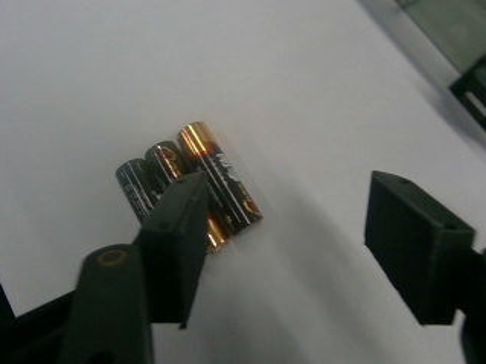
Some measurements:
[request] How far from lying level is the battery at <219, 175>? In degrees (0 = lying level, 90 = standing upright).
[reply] 4°.
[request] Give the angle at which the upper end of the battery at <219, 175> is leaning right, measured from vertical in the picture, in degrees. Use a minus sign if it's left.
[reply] -31
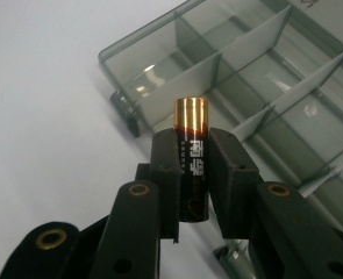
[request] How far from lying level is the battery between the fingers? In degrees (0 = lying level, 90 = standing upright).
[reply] 16°.
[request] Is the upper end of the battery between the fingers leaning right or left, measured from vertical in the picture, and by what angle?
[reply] 1° left.
